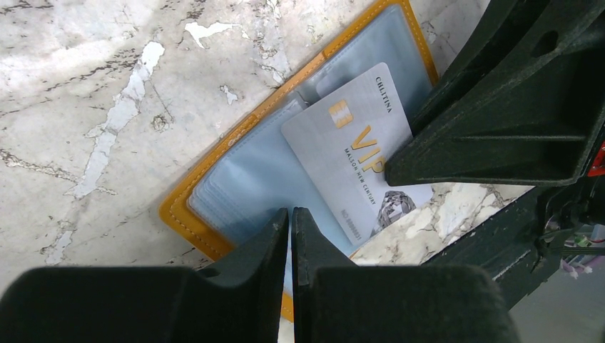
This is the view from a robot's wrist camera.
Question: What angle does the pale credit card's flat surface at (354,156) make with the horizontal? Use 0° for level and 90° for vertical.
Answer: 17°.

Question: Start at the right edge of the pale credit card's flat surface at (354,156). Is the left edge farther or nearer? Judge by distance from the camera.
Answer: Nearer.

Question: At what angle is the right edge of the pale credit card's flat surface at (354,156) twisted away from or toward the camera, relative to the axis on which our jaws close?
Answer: Away from the camera by 15°.

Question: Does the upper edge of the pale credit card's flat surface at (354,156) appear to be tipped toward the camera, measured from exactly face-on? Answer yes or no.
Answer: Yes.

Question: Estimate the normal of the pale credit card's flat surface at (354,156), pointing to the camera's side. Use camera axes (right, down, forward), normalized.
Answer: [0.26, 0.39, -0.88]

